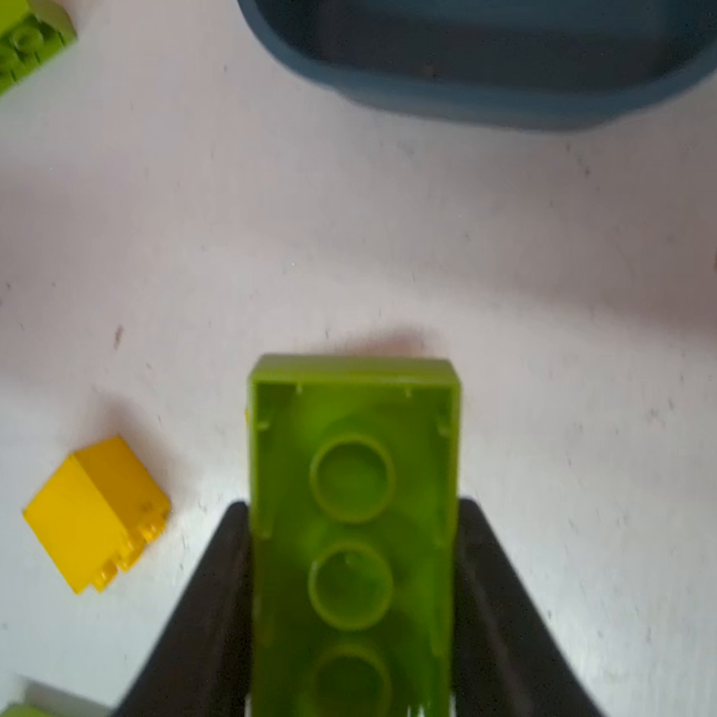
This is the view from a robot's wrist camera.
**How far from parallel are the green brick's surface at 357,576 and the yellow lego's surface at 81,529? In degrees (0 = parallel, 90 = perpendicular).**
16°.

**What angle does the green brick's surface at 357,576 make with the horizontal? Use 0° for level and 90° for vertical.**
16°.

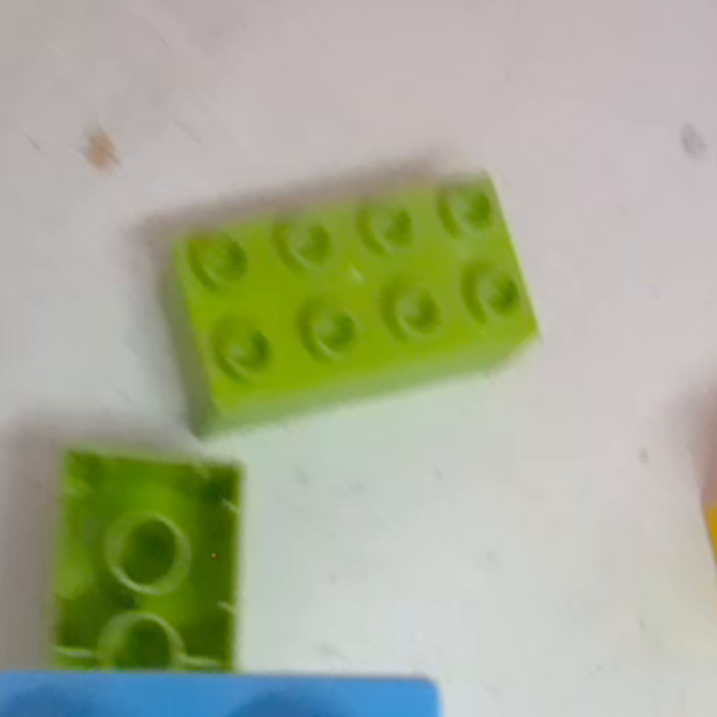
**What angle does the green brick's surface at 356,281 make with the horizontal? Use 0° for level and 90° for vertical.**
1°.

